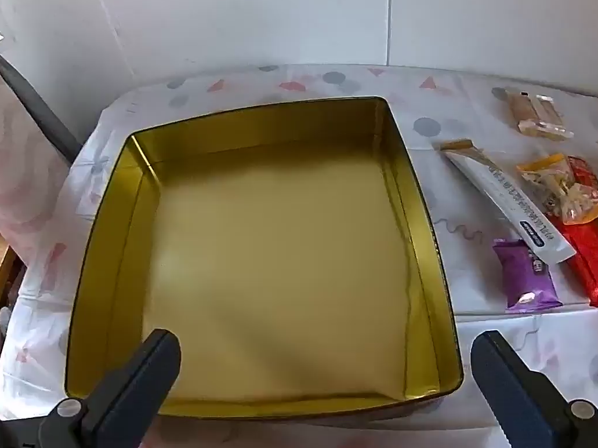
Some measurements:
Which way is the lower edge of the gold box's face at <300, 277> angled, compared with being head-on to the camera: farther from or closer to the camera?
Closer to the camera
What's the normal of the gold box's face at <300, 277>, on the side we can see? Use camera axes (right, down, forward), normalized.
[-0.12, -0.55, -0.82]
